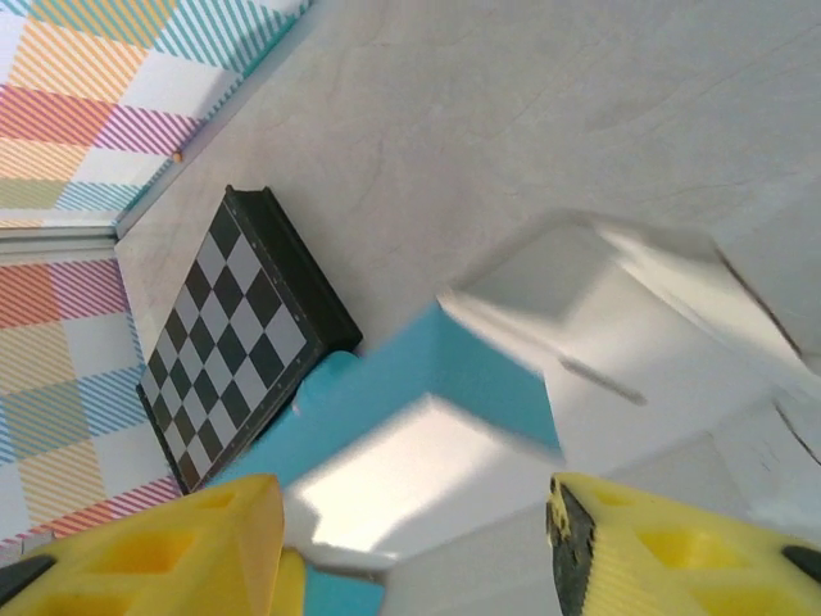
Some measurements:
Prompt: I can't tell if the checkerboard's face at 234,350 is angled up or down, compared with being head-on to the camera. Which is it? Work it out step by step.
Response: Normal (right, down, forward): [-0.63, 0.14, -0.76]
Result: Down.

